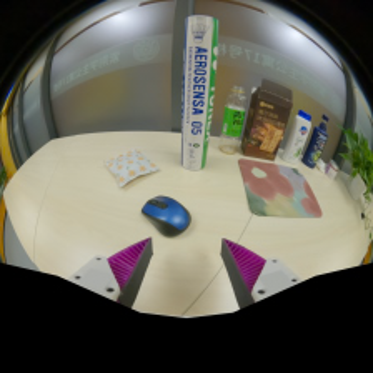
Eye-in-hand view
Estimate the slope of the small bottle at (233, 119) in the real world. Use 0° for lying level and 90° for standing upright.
87 degrees.

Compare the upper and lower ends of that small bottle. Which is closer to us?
The upper end.

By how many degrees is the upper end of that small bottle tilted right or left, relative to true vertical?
0 degrees.

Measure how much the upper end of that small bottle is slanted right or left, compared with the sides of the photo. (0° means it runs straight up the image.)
11 degrees right.

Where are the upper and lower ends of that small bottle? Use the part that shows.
(239, 86) and (226, 153)

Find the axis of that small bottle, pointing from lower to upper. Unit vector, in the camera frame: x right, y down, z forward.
(0.05, -0.73, -0.68)

